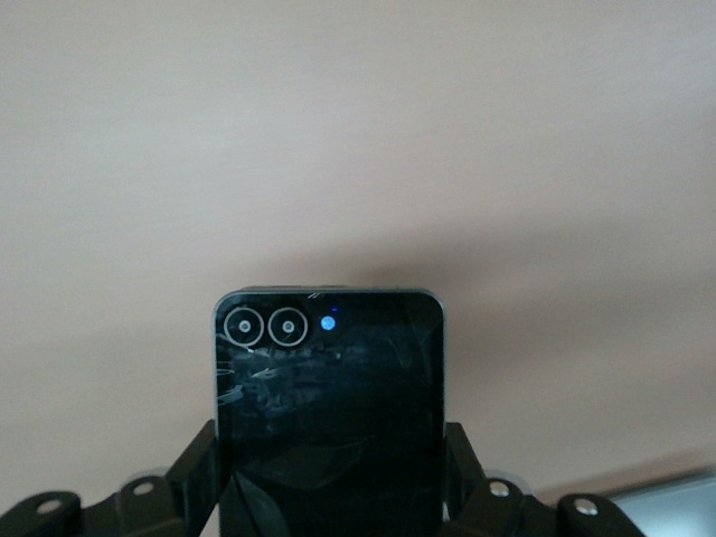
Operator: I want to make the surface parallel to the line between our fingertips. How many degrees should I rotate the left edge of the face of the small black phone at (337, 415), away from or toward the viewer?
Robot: Turn it away from the viewer by 2 deg
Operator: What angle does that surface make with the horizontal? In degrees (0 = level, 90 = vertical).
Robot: 10 deg
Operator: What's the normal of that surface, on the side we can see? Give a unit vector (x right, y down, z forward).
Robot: [0.03, -0.01, -1.00]
